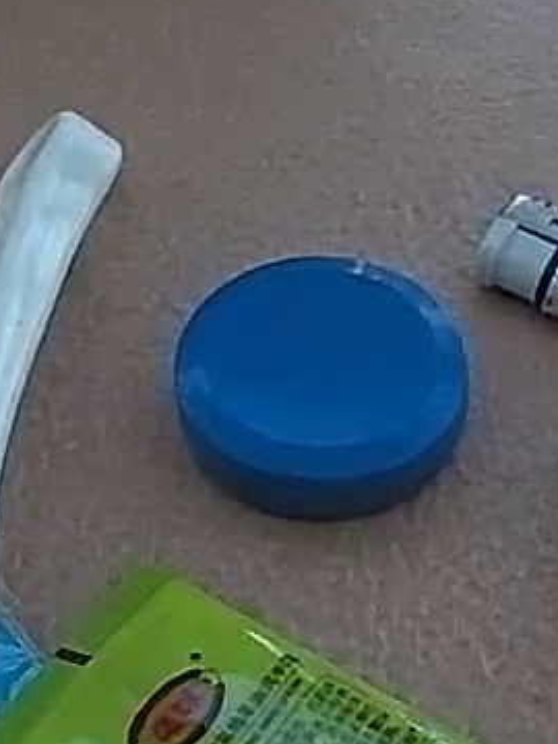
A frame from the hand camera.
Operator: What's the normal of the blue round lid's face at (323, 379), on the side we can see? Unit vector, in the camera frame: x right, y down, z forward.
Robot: (-0.03, -0.61, -0.79)
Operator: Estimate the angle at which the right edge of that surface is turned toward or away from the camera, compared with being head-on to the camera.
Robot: 0°
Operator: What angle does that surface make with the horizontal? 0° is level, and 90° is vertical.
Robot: 2°
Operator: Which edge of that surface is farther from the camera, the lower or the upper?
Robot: upper
